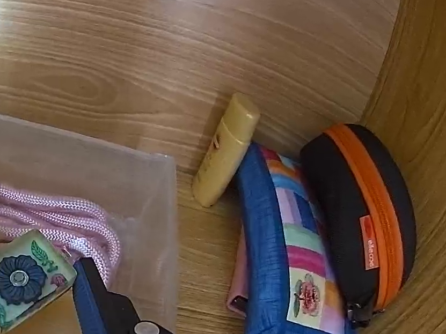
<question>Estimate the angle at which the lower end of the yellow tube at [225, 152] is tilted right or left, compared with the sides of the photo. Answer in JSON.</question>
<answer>{"direction": "left", "degrees": 25}</answer>
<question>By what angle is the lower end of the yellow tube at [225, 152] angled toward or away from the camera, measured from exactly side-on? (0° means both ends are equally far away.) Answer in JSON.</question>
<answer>{"direction": "away", "degrees": 29}</answer>
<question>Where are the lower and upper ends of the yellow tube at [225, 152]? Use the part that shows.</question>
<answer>[198, 205] and [248, 98]</answer>
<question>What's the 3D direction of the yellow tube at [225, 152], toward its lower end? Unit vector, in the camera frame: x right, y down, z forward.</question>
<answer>x=-0.41, y=0.75, z=0.51</answer>
